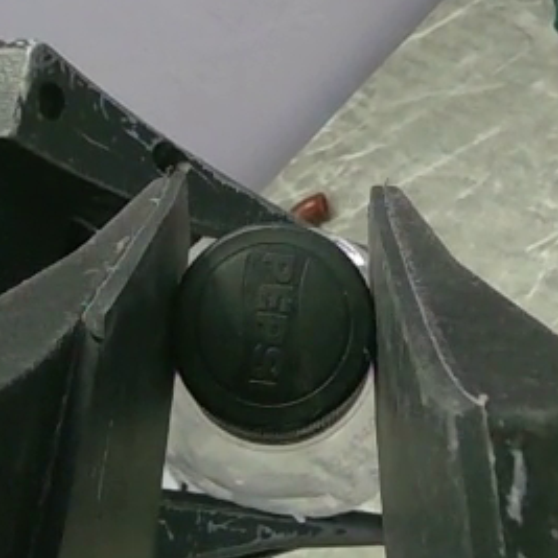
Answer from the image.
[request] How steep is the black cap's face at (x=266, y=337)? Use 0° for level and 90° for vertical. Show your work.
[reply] Normal (right, down, forward): [-0.09, -0.10, -0.99]
Up: [-0.47, -0.42, -0.77]
Result: 32°
